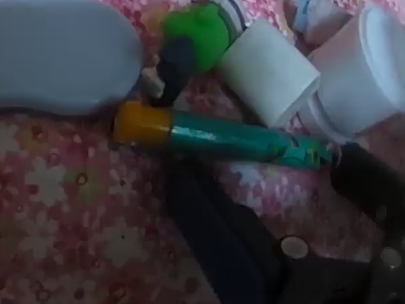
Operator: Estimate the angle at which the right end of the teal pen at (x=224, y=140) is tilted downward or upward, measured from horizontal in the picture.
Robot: 9 deg downward
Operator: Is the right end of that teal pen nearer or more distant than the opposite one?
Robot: more distant
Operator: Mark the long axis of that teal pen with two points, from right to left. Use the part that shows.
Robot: (x=333, y=156) and (x=114, y=120)
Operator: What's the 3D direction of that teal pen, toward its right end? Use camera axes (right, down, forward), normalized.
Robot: (0.86, 0.15, 0.48)
